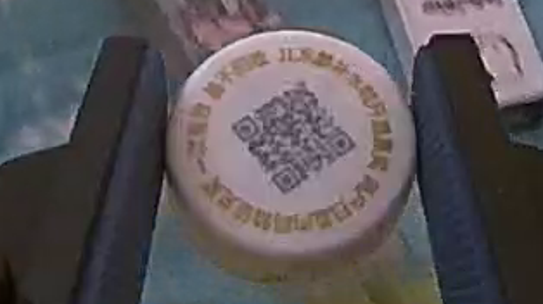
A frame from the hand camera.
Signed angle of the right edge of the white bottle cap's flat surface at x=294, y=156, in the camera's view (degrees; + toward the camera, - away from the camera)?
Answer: -3
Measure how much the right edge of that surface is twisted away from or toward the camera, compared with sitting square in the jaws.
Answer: 2 degrees away from the camera.
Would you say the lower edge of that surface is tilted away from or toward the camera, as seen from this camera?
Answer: Toward the camera.
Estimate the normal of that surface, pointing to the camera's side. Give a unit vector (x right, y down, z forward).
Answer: [0.02, -0.32, -0.95]
